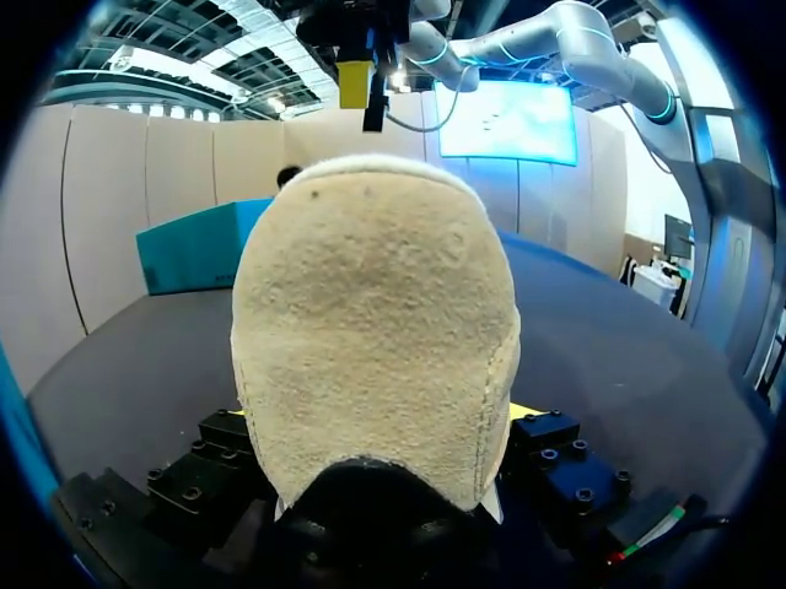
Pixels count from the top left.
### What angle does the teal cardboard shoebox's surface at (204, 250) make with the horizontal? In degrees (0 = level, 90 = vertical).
89 degrees

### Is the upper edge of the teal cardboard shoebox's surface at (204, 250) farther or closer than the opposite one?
Closer

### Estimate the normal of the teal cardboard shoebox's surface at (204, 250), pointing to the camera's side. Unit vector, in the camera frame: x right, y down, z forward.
[0.03, 0.39, -0.92]

